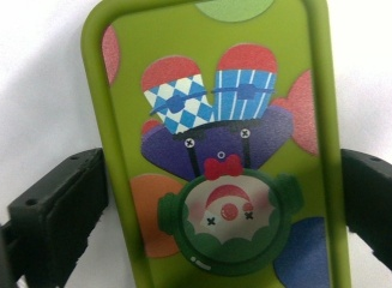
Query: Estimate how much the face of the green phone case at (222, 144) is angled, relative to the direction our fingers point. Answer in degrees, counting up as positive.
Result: 8
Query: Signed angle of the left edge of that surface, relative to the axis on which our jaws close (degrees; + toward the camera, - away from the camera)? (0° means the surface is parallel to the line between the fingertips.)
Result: -1
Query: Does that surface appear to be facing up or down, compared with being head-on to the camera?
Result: down
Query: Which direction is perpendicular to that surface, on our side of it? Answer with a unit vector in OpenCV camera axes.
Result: (-0.03, 0.16, -0.99)
